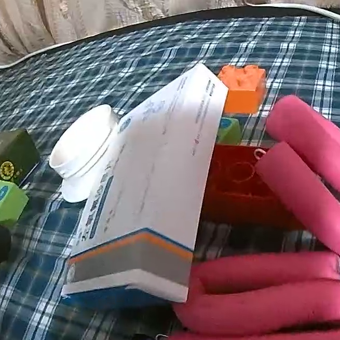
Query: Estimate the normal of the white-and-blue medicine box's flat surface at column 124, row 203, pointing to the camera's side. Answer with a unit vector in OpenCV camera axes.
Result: (-0.71, -0.53, -0.46)
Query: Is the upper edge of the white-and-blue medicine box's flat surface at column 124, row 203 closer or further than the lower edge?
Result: further
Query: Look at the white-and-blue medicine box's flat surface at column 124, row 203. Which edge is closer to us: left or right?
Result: right
